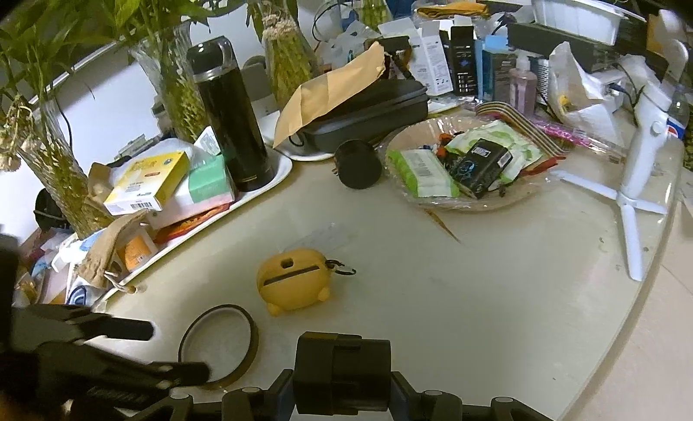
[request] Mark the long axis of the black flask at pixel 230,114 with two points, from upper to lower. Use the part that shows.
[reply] 206,41 and 257,189
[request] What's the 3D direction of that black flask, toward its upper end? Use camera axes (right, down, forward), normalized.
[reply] (-0.14, -0.79, -0.59)
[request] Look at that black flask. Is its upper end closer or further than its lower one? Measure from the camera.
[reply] closer
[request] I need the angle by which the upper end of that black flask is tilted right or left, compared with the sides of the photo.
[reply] 19° left
